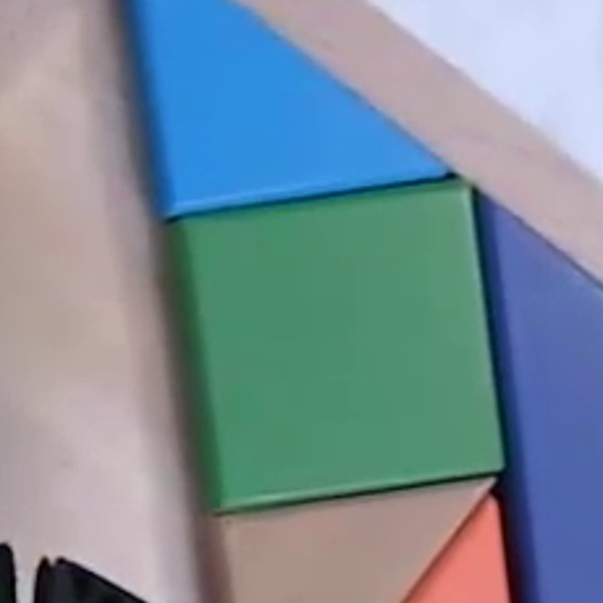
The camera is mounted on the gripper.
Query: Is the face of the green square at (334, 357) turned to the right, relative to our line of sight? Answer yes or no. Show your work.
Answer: Normal (right, down, forward): (0.21, -0.09, -0.97)
Result: Yes.
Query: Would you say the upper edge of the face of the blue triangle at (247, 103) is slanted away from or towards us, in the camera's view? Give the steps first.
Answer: Normal (right, down, forward): (0.22, -0.12, -0.97)
Result: Away.
